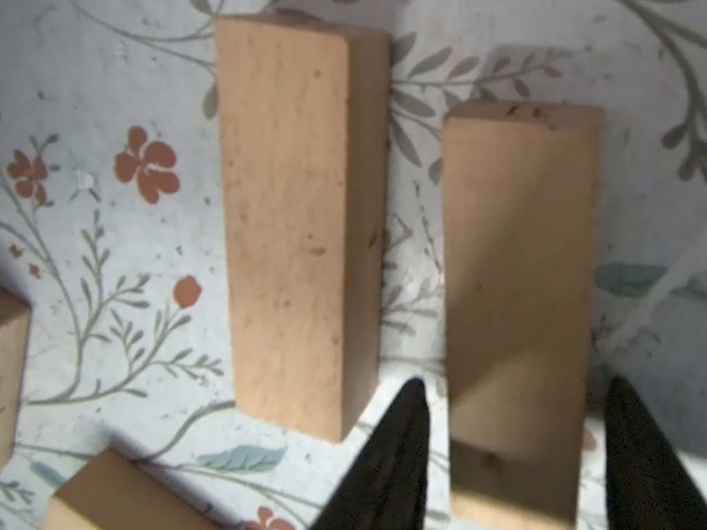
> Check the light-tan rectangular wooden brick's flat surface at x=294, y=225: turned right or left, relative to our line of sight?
Left.
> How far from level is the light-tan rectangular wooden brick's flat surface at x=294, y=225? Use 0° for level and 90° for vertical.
1 degree.
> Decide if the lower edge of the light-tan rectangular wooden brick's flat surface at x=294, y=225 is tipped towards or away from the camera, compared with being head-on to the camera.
Away from the camera.
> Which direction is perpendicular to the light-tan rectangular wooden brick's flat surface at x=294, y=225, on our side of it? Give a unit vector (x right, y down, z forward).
(-0.49, 0.45, -0.74)
